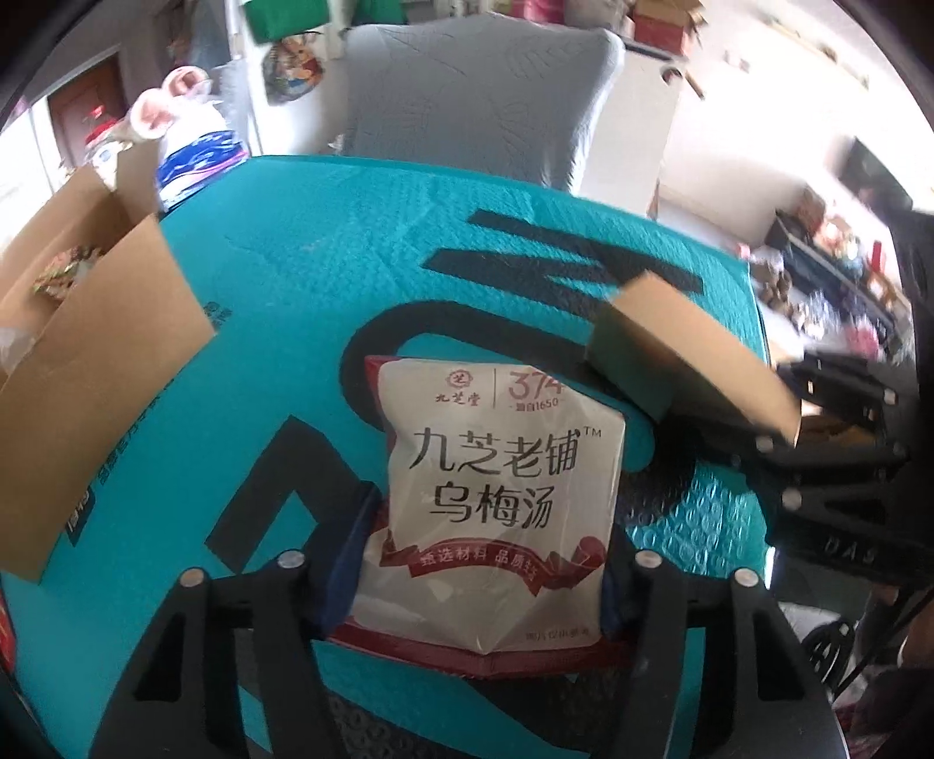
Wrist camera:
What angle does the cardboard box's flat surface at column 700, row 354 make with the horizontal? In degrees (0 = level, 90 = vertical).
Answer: 3°
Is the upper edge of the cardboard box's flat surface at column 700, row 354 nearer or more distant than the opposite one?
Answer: More distant
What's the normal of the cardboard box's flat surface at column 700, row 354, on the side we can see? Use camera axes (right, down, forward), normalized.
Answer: (0.06, -0.61, -0.79)
